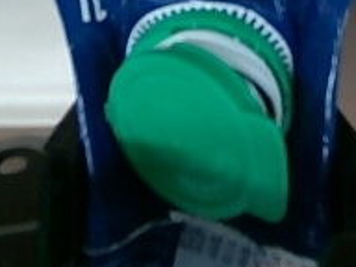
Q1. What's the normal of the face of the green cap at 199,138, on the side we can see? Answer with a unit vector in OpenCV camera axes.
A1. [-0.36, 0.59, -0.72]

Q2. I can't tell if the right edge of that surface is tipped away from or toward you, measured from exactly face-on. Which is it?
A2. Toward

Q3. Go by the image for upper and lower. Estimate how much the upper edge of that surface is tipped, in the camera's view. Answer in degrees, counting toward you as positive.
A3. 39

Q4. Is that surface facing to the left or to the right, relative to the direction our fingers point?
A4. Left

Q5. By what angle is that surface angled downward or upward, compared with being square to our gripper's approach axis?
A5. Down by 10°

